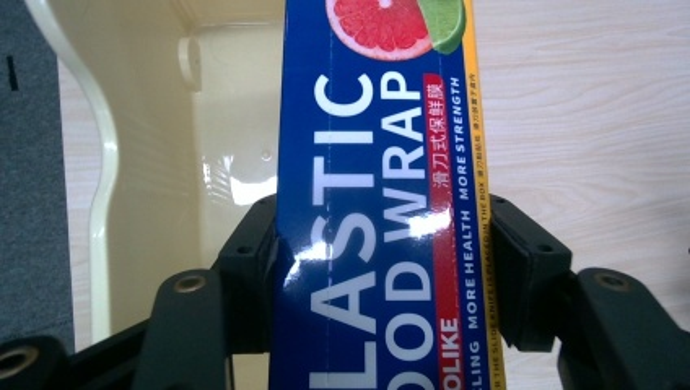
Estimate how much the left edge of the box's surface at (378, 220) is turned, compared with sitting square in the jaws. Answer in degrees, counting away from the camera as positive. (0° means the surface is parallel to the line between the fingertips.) 0
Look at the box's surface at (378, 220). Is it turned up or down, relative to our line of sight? Up.
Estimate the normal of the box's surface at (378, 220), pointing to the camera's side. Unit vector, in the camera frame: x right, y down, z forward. [0.01, -0.22, -0.98]
